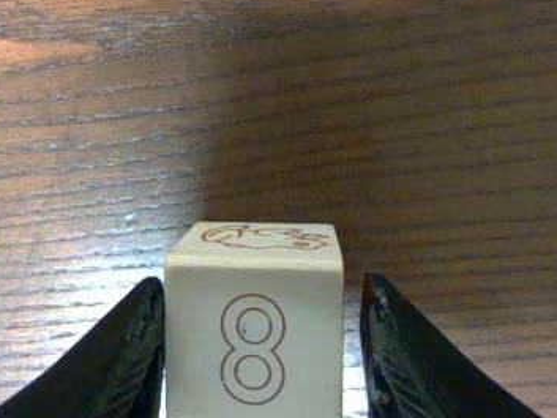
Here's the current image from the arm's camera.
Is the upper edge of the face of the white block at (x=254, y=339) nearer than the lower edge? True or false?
true

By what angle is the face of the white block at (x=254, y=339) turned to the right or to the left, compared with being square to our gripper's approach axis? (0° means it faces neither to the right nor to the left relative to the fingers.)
2° left

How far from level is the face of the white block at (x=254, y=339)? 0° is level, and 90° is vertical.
3°

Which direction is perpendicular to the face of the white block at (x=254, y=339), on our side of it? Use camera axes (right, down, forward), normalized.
(0.01, 0.17, -0.99)

